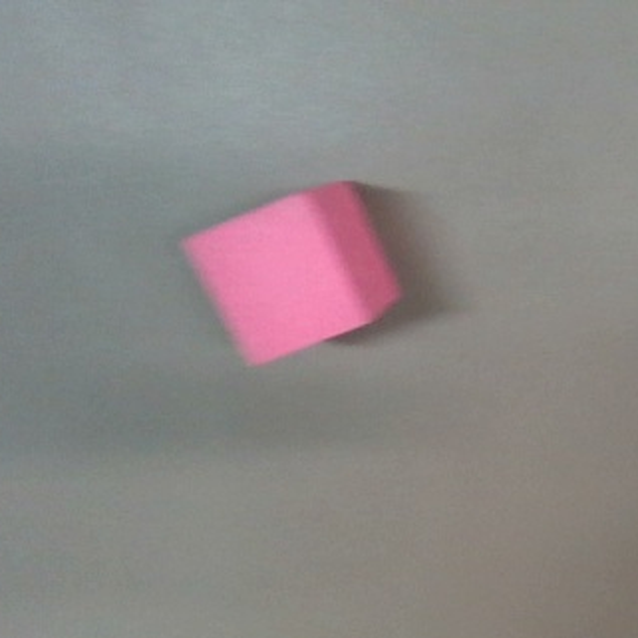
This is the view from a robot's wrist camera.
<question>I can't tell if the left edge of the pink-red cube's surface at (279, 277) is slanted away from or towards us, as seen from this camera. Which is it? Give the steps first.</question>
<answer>Normal (right, down, forward): (-0.33, 0.24, -0.91)
Result: away</answer>
